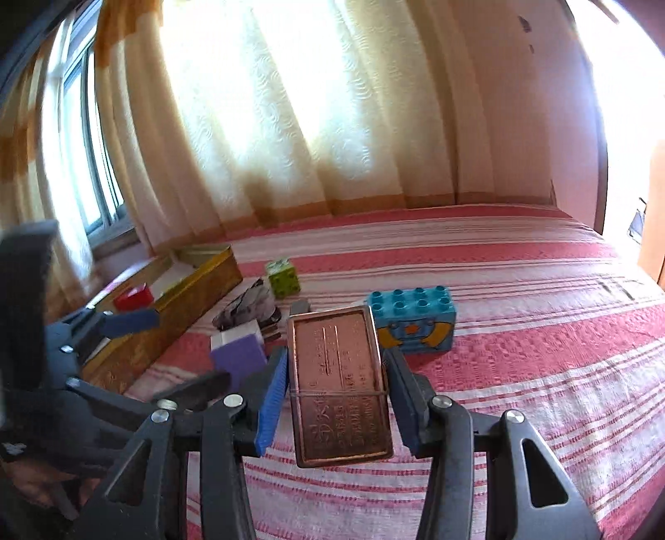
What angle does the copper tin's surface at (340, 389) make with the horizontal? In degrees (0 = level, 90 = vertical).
23 degrees
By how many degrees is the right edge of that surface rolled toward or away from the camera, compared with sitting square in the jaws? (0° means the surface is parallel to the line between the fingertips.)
8 degrees toward the camera
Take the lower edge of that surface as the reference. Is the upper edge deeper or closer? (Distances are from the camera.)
deeper
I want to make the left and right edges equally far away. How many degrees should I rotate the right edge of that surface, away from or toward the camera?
turn it 7 degrees away from the camera
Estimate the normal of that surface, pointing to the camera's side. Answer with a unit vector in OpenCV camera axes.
(-0.14, -0.62, -0.77)
